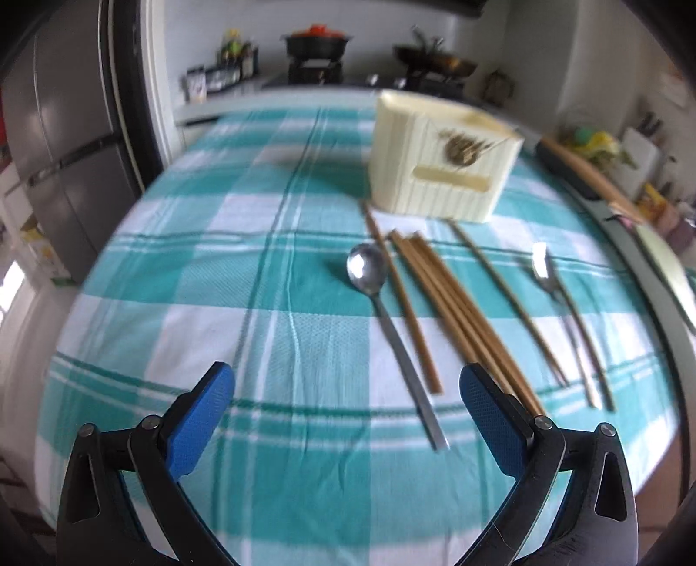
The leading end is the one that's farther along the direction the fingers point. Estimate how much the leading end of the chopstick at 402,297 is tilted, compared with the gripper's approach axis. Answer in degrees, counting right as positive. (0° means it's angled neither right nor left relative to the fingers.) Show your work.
Ends: upper 362,201; lower 438,394
Axis, lower to upper (right, down, forward): (-0.20, -0.76, 0.62)
Fingers: (-0.02, -0.25, 0.97)
Result: -14
